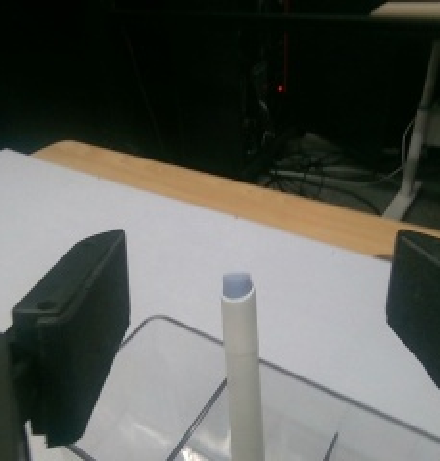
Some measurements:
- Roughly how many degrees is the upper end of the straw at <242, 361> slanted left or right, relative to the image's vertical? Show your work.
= Ends: upper <236, 273>; lower <248, 460>
Result: Left by 4°
